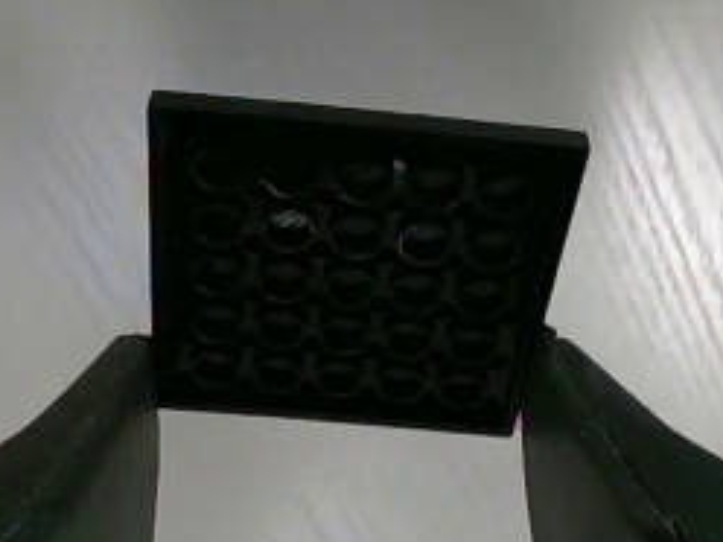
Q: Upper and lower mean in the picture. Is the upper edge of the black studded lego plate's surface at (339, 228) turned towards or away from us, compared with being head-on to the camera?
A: towards
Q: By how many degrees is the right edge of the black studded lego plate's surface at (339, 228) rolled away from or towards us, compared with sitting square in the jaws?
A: 1° towards
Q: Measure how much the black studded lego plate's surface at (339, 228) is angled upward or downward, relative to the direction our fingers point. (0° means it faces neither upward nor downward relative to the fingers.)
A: 15° up
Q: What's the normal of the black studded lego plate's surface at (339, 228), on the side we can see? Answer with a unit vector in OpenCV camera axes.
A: [-0.01, 0.61, -0.79]
